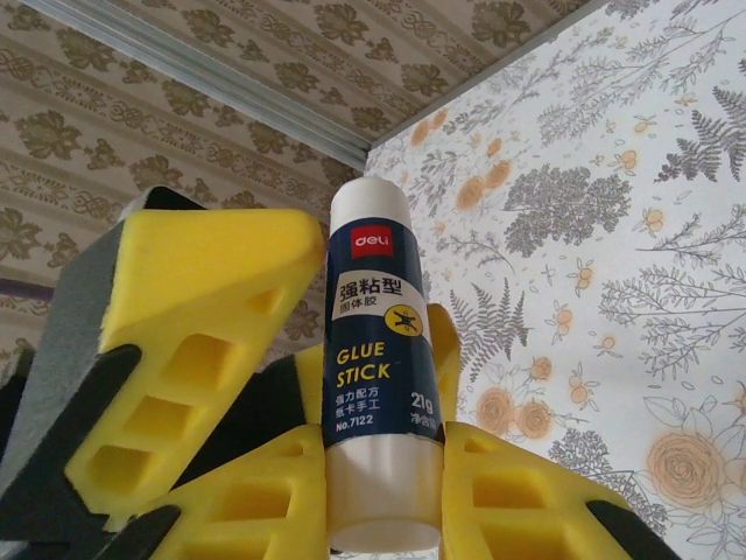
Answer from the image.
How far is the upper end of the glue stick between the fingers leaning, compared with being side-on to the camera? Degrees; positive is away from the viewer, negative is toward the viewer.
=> 37
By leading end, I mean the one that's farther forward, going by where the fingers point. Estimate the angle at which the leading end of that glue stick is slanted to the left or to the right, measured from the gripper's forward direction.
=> 2 degrees left
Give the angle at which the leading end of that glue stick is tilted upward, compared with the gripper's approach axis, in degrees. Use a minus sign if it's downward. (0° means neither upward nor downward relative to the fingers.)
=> 25
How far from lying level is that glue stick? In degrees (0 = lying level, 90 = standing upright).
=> 3 degrees
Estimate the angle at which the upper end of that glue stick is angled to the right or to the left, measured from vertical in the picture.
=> 3 degrees left
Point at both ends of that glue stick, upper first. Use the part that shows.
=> (369, 177) and (388, 552)
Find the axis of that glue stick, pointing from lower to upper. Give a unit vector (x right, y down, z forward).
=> x=-0.04, y=-0.76, z=0.65
